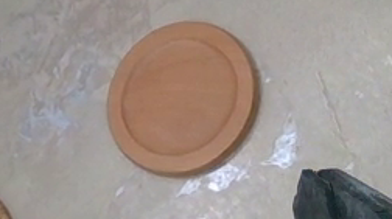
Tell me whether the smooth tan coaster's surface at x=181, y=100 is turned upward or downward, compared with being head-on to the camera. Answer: upward
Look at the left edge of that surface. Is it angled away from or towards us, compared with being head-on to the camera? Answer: away from us
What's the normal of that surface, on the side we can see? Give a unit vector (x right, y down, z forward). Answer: [-0.37, -0.29, -0.88]
